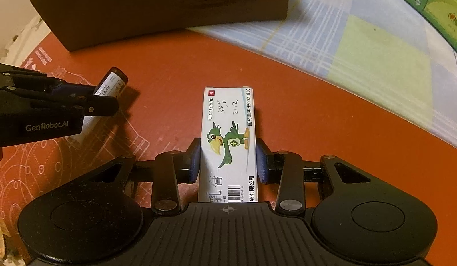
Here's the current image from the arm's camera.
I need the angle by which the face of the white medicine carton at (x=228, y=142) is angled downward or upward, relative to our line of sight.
17° upward

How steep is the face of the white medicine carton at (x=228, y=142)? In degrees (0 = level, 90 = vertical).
3°

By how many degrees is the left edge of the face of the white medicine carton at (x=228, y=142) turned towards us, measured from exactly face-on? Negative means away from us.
-2

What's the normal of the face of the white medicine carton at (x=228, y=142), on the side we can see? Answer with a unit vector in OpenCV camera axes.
x=-0.04, y=-0.34, z=-0.94

